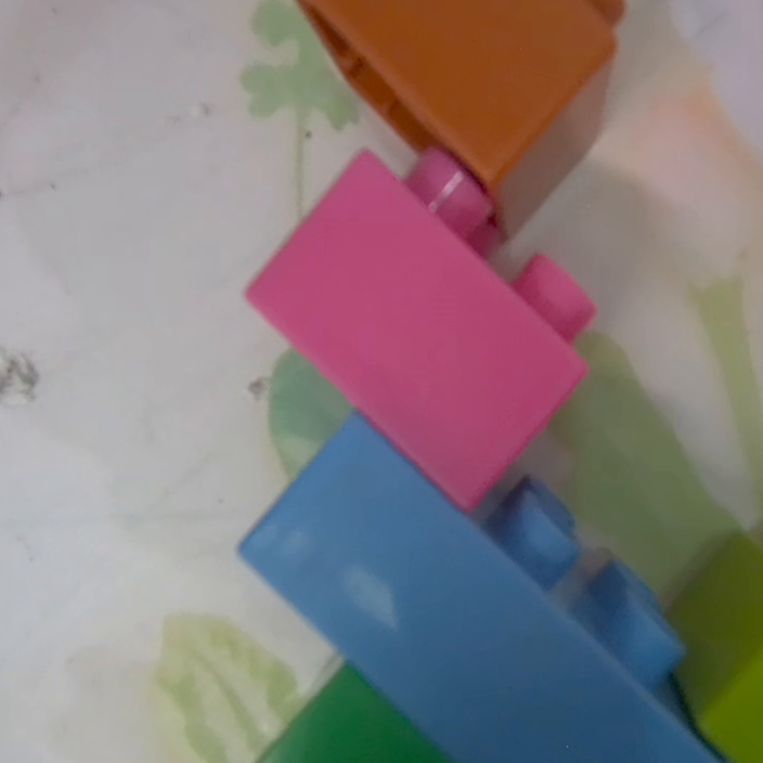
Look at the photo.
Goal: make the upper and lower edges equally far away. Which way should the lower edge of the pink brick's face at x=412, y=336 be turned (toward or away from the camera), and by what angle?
Turn it away from the camera by 5°
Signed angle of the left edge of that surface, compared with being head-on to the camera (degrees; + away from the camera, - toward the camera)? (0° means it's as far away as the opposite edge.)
15
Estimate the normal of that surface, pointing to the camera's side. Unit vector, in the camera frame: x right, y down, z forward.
x=-0.30, y=-0.04, z=-0.95
